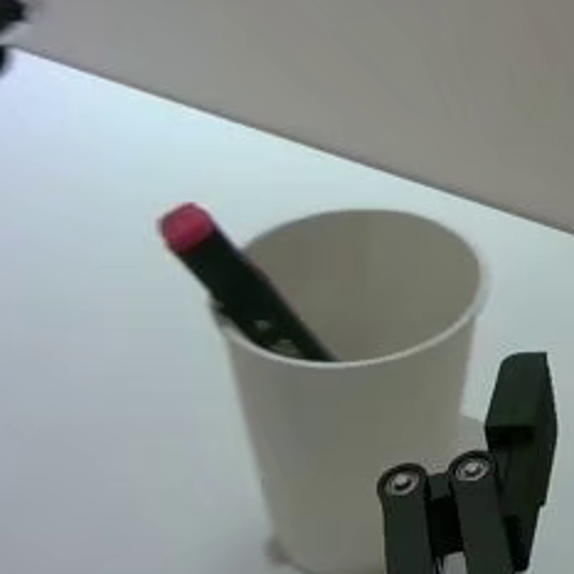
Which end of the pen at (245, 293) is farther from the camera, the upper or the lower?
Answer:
The lower end
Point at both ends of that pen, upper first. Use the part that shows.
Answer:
(168, 214) and (320, 370)
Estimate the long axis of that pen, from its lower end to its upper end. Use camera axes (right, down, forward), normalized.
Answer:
[-0.53, -0.60, -0.60]
